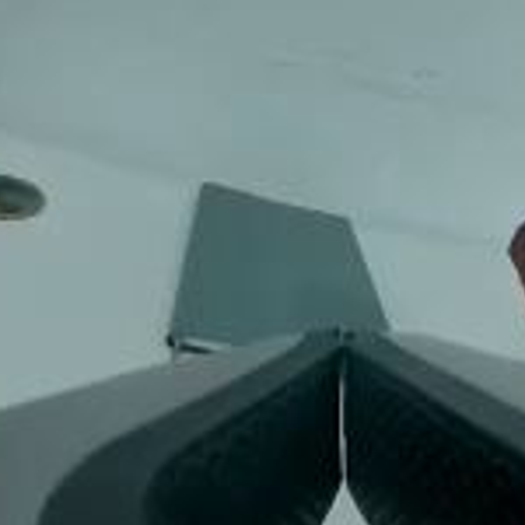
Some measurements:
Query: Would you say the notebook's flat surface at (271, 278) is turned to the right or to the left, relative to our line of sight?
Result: to the right
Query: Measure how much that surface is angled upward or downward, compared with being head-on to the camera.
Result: 56° upward
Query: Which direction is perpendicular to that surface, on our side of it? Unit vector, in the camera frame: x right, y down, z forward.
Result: x=0.27, y=-0.81, z=-0.51
